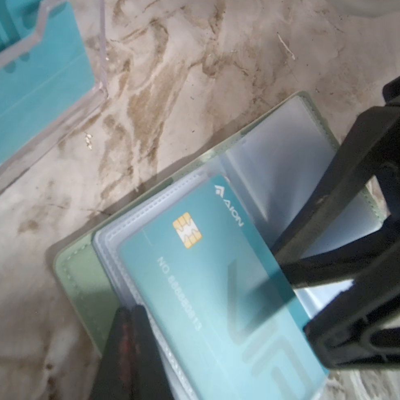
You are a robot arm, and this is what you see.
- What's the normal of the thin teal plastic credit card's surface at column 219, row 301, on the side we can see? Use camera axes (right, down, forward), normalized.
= (0.48, -0.14, -0.86)
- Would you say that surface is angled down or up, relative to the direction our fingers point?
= up
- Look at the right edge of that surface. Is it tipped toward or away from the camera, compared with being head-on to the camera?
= away
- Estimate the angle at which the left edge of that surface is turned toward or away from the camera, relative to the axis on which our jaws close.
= toward by 14°
